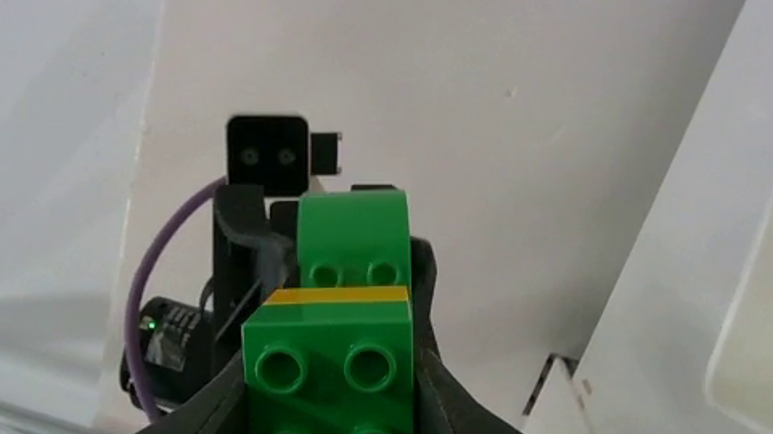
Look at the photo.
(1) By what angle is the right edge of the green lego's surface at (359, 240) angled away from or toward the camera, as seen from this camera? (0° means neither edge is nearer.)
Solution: 4 degrees toward
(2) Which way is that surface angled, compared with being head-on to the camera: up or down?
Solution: Up
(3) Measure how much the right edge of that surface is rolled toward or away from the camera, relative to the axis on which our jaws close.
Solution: 2 degrees toward
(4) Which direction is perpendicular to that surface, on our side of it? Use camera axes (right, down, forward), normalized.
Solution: (-0.02, -0.38, -0.92)
